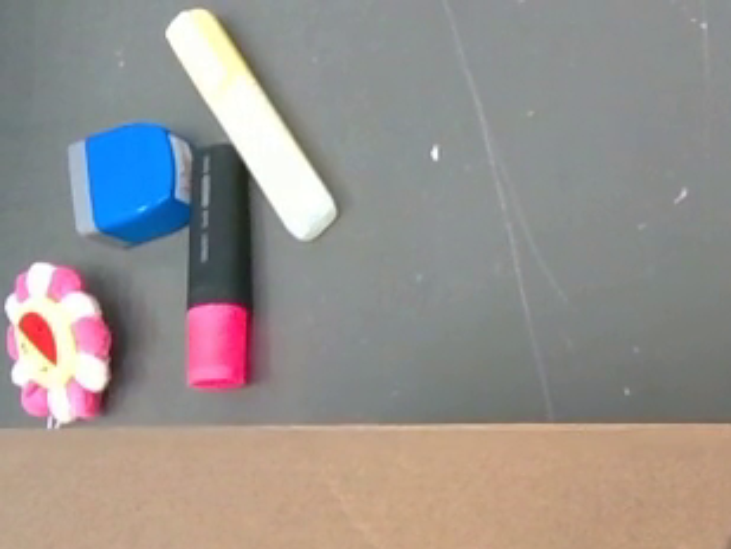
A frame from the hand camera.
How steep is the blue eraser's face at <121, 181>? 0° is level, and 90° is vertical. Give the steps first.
Normal (right, down, forward): [-0.55, -0.28, -0.78]
Up: [-0.61, -0.28, -0.74]
Result: 4 degrees

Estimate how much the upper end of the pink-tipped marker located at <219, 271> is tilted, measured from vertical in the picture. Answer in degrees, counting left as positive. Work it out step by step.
Ends: upper <221, 143>; lower <218, 391>
Result: -1

